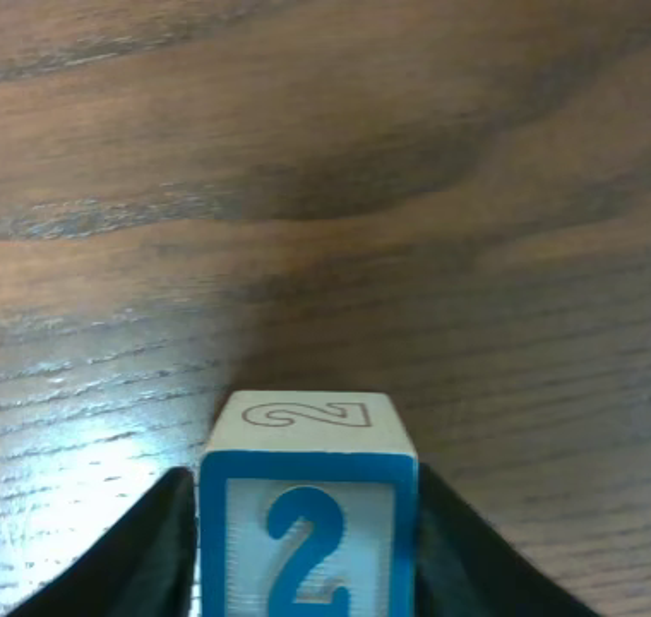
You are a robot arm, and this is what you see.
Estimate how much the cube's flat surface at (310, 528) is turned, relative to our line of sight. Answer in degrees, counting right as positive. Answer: 1
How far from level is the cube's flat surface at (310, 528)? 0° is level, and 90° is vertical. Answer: 7°
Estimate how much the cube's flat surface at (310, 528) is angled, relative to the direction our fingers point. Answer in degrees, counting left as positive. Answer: 1
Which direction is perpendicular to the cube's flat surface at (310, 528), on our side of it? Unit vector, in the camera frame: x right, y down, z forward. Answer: x=0.04, y=0.00, z=-1.00
